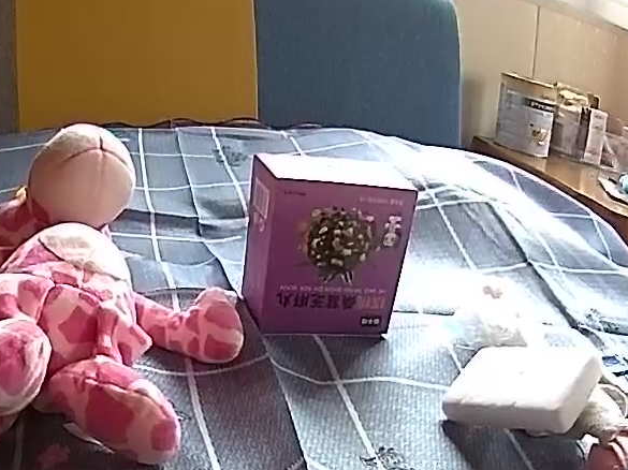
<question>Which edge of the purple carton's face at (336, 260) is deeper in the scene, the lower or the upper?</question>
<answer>Lower.</answer>
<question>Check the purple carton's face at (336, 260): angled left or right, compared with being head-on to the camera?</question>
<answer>Right.</answer>
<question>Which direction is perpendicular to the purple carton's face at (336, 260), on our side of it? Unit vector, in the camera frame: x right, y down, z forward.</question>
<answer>[0.30, 0.37, -0.88]</answer>
